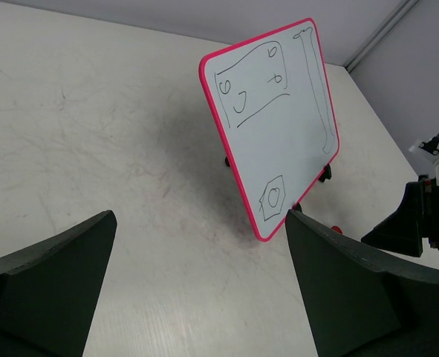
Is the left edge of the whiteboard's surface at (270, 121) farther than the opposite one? no
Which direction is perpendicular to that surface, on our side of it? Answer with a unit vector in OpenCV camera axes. (0.74, 0.01, -0.67)
